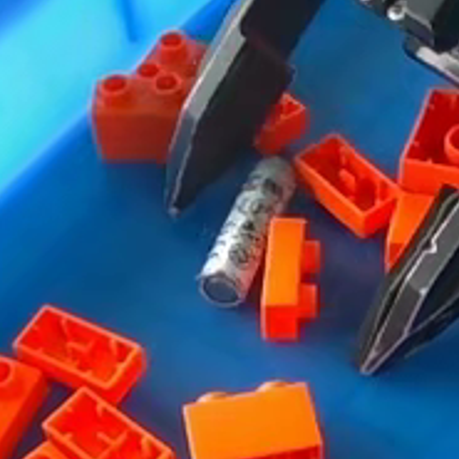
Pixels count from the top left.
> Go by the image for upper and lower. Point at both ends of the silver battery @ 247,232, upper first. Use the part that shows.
281,158 and 213,303
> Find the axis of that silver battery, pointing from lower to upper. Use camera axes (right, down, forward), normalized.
(0.35, -0.71, 0.61)
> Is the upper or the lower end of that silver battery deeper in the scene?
upper
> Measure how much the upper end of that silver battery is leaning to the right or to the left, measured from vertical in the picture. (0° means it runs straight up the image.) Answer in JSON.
{"direction": "right", "degrees": 25}
